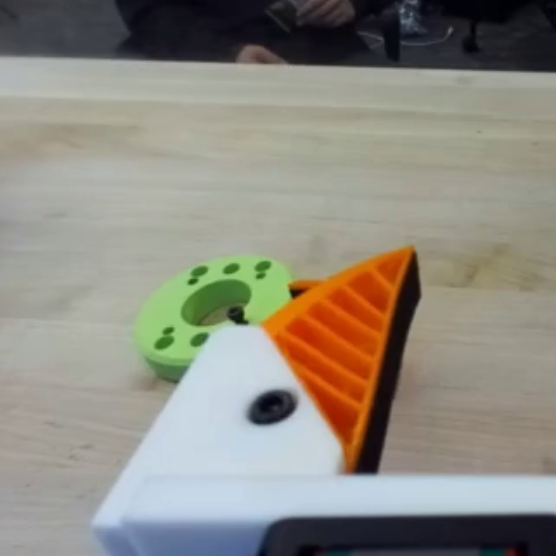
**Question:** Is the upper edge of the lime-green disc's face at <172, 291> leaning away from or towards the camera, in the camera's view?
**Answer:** away from the camera

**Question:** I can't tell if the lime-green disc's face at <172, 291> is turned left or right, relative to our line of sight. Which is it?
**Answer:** left

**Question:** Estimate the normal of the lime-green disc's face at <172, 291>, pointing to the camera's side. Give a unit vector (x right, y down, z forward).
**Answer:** (-0.28, -0.72, -0.63)

